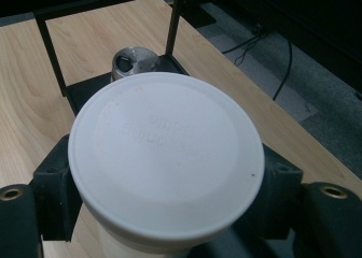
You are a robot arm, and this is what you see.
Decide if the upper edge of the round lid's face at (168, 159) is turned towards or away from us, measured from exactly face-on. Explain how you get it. Normal (right, down, forward): x=0.18, y=-0.56, z=-0.81
Result: Away from us.
